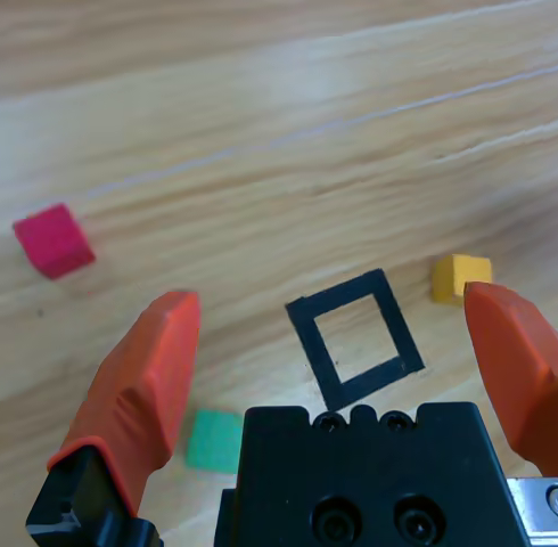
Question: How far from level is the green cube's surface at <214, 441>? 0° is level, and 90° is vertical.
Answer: 2°

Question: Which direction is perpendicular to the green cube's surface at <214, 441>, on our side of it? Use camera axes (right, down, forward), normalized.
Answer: [0.14, -0.26, -0.95]

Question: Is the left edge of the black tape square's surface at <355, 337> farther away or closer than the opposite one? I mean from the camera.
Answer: closer

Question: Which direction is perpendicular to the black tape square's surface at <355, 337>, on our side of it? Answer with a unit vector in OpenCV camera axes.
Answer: [0.16, -0.25, -0.96]

